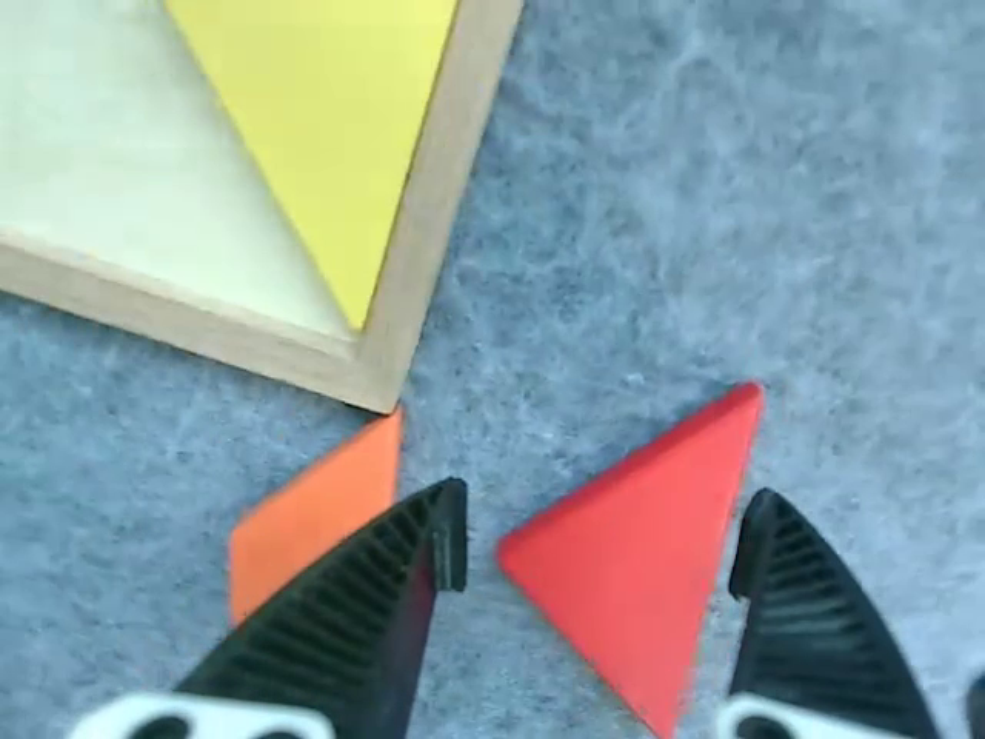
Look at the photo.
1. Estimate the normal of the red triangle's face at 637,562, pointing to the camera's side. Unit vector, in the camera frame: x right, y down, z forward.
[-0.09, 0.32, -0.94]
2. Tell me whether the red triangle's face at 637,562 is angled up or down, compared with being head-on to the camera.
Down
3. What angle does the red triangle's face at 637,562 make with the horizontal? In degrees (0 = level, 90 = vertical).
3 deg
